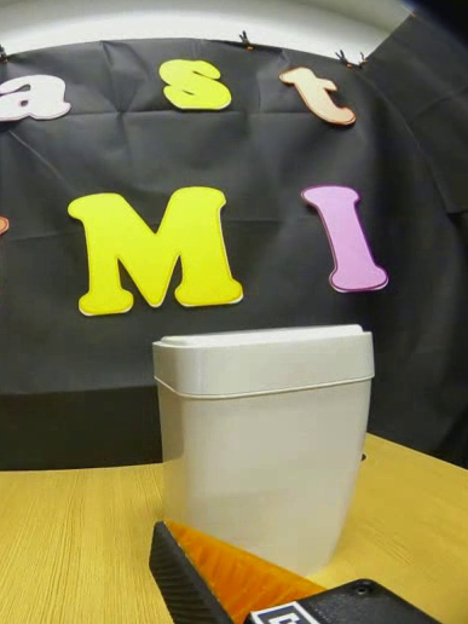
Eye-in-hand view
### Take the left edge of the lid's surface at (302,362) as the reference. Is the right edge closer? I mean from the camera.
No.

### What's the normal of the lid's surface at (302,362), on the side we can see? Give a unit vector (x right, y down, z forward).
[0.34, -0.06, -0.94]

